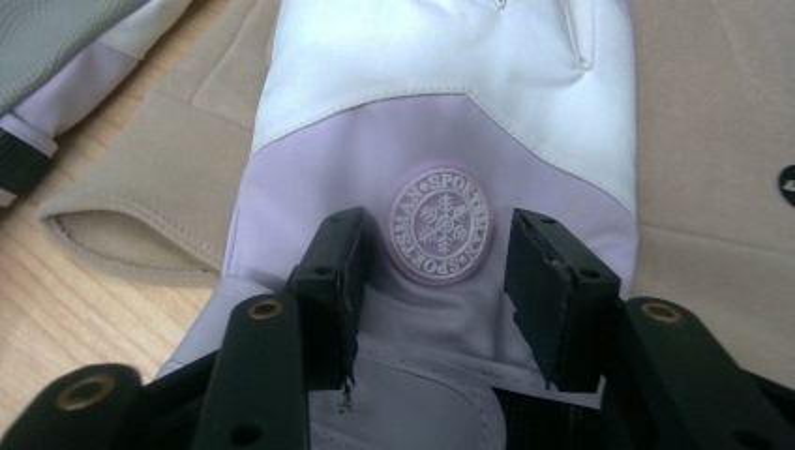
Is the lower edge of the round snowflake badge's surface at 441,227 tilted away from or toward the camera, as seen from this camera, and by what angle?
1° away
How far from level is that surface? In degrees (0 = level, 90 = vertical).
21°
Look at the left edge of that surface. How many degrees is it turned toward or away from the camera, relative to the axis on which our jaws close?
1° toward
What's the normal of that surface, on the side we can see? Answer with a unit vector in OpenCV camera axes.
x=0.02, y=0.02, z=-1.00
